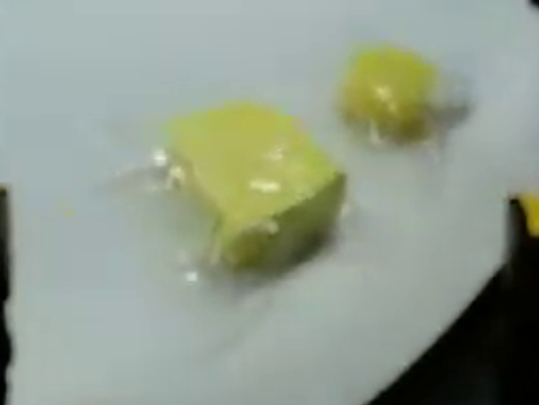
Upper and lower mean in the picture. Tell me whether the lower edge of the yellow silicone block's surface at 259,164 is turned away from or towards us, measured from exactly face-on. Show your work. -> Normal (right, down, forward): x=0.14, y=-0.64, z=-0.76
Result: Towards.
